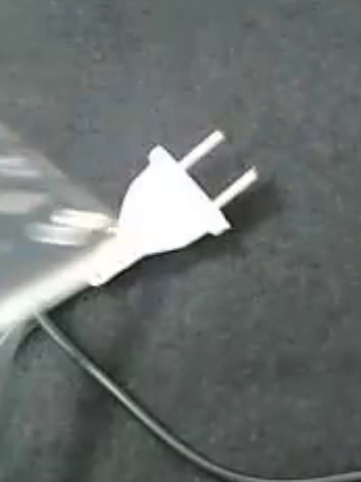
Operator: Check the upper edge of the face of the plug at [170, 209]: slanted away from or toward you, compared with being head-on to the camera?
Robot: Away
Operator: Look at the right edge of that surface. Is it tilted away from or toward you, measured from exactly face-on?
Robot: Toward
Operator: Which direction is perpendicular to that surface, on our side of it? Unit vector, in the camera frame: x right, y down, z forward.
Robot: [-0.26, -0.35, -0.90]
